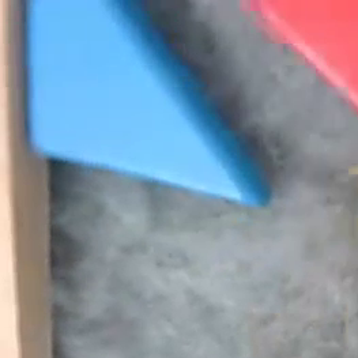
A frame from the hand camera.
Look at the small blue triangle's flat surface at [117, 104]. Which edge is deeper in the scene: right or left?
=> Left.
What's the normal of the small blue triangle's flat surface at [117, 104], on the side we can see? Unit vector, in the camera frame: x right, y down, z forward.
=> x=-0.44, y=0.18, z=-0.88
